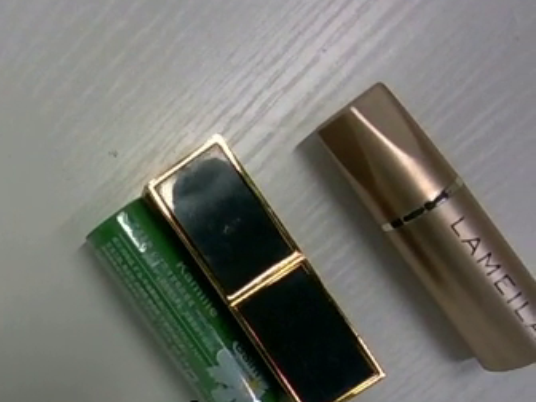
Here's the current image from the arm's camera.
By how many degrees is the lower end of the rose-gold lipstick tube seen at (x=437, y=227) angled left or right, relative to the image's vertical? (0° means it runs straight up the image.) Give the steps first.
Ends: lower (x=529, y=363); upper (x=352, y=101)
Result: 34 degrees right
